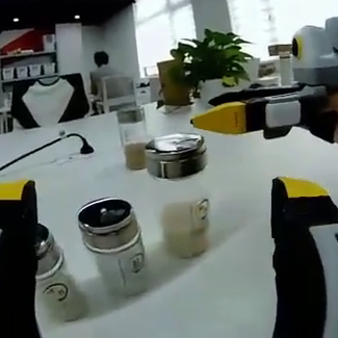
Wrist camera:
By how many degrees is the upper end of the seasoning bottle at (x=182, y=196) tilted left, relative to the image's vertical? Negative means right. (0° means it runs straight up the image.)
5

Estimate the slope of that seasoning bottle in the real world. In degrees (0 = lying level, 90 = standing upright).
89°

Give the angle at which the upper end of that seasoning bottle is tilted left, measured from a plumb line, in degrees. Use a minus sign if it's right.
-1

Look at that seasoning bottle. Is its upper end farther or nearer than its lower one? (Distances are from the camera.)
nearer

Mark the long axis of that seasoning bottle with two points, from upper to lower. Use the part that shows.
(x=176, y=133) and (x=187, y=257)

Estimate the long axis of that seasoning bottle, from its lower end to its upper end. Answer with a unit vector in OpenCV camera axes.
x=-0.10, y=-0.91, z=-0.41

